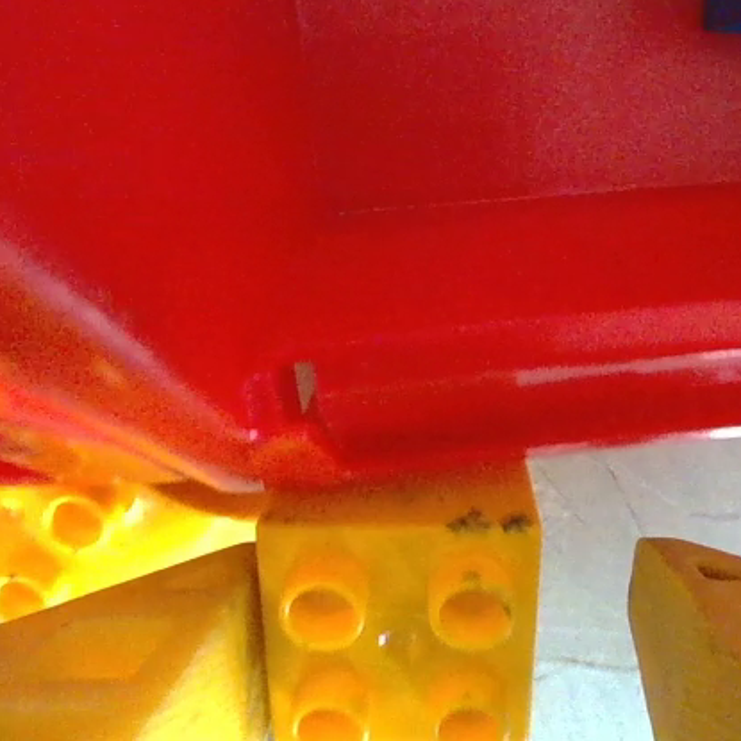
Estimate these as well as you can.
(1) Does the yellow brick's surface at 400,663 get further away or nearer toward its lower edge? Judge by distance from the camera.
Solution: Further away
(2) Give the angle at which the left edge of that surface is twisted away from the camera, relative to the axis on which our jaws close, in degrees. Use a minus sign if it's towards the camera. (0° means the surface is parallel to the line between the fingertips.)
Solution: -3
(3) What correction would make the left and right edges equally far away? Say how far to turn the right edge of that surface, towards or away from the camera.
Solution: Turn it away from the camera by 1°
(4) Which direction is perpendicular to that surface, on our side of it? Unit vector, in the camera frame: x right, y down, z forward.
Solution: (-0.06, 0.30, -0.95)
